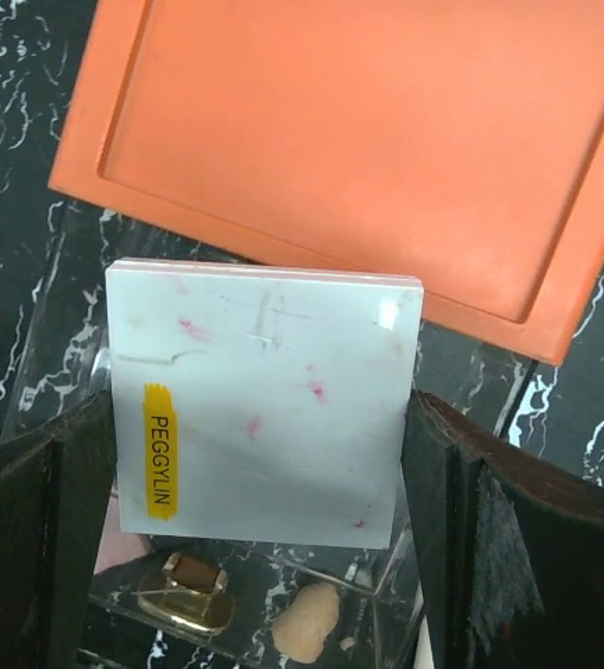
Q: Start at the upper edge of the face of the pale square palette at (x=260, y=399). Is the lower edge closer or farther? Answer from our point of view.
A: Farther.
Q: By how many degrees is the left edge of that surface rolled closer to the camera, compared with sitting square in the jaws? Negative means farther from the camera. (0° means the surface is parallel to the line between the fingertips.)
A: -2
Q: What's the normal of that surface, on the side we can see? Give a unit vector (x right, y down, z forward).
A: (0.01, 0.28, -0.96)
